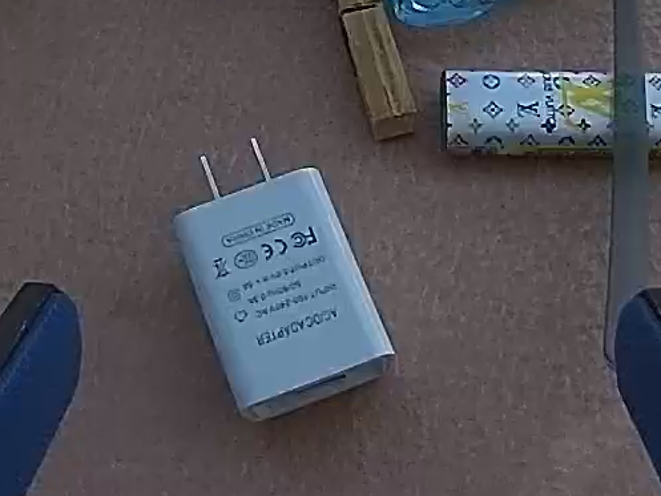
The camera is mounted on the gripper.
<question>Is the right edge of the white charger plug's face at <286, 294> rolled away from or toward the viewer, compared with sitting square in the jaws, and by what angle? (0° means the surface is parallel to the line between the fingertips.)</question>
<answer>2° toward.</answer>
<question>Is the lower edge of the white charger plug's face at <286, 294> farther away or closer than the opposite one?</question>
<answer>Closer.</answer>
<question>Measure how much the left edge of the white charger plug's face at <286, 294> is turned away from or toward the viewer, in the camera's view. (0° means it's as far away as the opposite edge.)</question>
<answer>5° away.</answer>
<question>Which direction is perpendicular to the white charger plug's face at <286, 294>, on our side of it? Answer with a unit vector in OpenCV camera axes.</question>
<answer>(-0.04, -0.34, -0.94)</answer>
